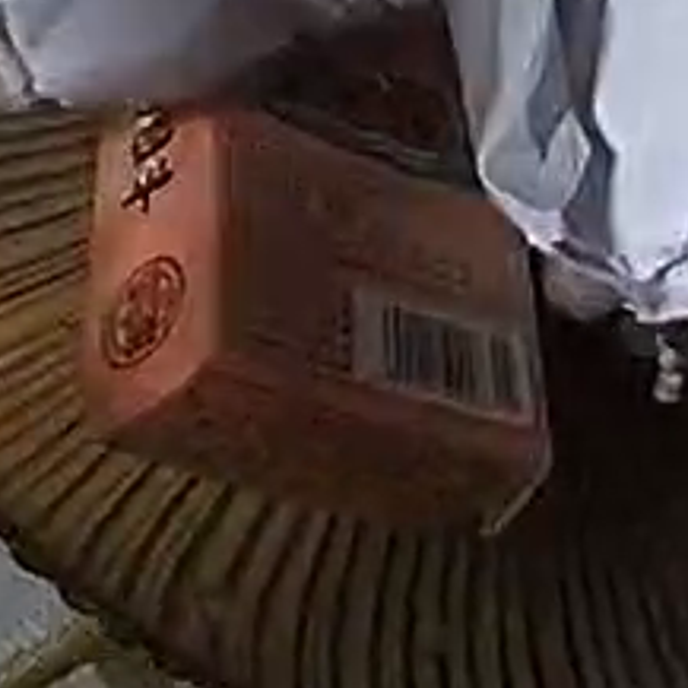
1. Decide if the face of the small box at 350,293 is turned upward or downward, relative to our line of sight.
upward
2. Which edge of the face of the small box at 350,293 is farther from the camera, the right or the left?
the right edge
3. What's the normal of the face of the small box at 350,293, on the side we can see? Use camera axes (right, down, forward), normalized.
(0.59, -0.41, -0.70)
